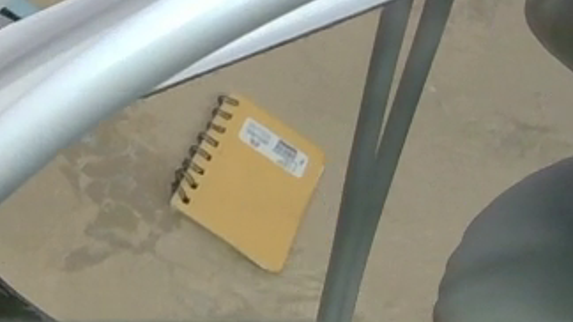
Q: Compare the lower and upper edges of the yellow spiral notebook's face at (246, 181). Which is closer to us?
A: The lower edge
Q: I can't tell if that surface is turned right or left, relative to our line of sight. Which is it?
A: Right
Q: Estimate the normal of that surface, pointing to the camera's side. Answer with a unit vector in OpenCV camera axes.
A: [0.55, -0.32, -0.77]
